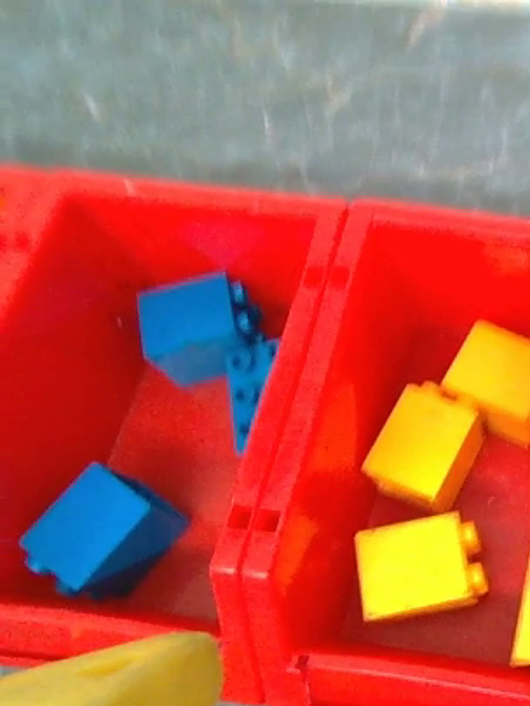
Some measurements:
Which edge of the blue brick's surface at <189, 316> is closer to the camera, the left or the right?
Right.

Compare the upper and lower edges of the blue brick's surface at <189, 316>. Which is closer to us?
Lower.

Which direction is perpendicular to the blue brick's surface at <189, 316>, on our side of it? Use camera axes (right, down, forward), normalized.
(-0.36, -0.41, -0.84)

